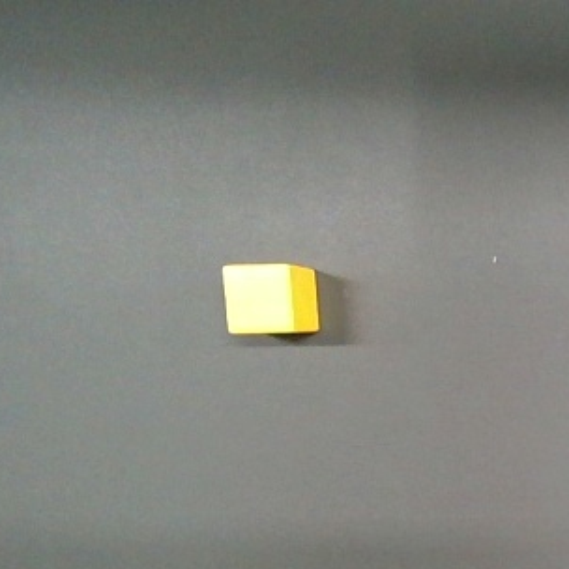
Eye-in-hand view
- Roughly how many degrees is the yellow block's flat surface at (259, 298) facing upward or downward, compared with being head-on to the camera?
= 2 degrees upward
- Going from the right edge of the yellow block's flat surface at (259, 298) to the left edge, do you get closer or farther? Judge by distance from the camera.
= Farther
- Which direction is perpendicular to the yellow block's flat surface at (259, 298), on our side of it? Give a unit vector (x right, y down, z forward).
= x=-0.40, y=-0.05, z=-0.92
